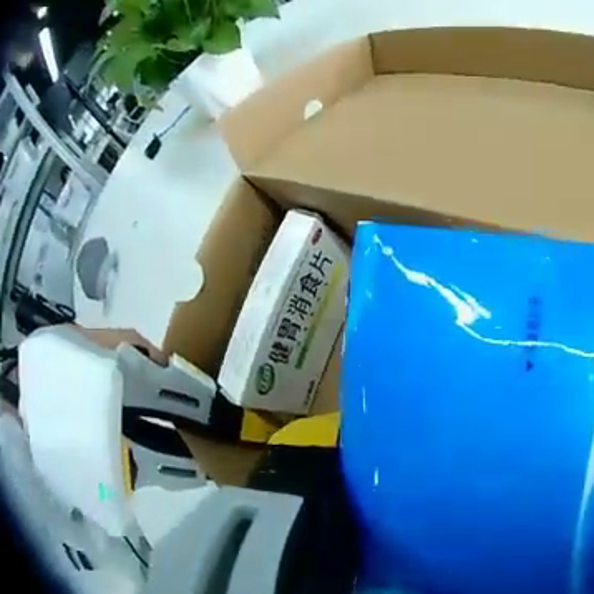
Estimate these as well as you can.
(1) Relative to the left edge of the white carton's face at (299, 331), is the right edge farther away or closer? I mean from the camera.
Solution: farther away
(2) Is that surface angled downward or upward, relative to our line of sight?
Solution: down
